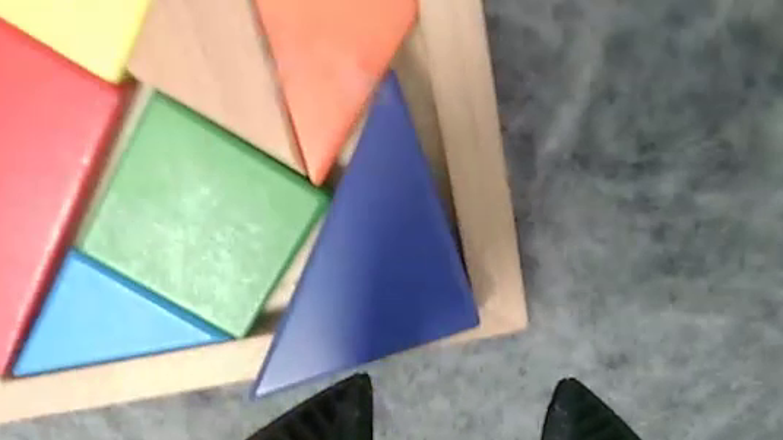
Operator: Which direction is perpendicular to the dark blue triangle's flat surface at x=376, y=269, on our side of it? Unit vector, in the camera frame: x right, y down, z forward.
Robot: (-0.01, 0.18, -0.98)
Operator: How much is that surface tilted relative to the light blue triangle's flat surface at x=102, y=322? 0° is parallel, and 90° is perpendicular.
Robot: 10°
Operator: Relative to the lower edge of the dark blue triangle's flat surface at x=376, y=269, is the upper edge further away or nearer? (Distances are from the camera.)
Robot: nearer
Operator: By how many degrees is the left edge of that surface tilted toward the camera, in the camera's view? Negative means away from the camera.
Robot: -2
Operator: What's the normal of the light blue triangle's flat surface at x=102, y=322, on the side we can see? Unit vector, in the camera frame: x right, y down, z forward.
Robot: (-0.03, 0.34, -0.94)
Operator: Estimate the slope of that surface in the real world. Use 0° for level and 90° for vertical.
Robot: 1°
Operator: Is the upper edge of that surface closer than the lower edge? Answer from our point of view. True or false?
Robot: true
